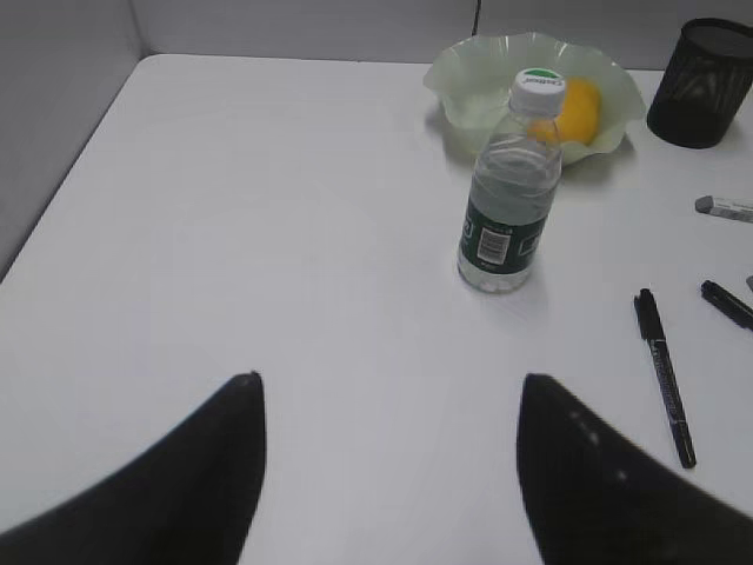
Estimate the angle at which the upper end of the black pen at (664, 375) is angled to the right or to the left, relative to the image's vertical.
16° left
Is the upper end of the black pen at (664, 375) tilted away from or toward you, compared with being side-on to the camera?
away
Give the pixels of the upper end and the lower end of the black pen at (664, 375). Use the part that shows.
(640, 289) and (690, 467)
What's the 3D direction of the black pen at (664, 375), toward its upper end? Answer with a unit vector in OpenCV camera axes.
x=0.09, y=-0.77, z=0.64
